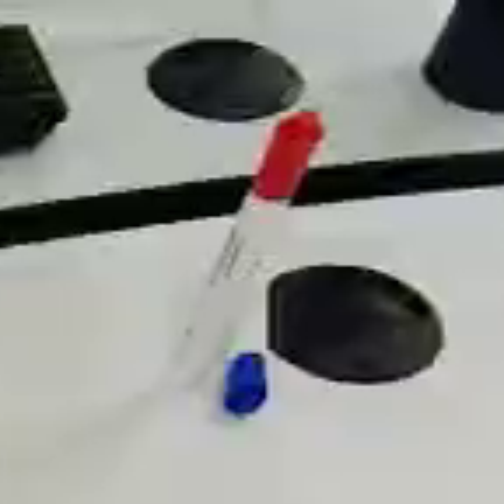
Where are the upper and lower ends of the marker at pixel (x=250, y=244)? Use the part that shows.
(x=306, y=112) and (x=198, y=362)
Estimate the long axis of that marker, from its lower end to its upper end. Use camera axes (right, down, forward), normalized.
[0.25, -0.80, -0.55]
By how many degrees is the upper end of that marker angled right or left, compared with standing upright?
left by 3 deg
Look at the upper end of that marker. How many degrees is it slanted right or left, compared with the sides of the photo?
right by 23 deg
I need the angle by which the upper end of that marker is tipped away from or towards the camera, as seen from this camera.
towards by 33 deg
